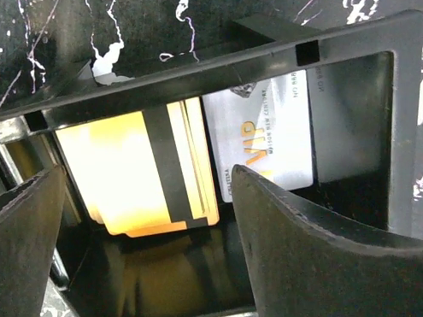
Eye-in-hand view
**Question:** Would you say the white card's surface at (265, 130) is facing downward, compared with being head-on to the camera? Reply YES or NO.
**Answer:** YES

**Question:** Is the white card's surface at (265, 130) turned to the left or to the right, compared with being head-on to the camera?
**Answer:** Right.

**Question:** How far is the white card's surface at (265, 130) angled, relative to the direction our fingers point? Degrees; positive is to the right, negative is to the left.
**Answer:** -2

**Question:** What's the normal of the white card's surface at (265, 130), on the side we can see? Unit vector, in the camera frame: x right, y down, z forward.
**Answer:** x=0.13, y=0.46, z=-0.88

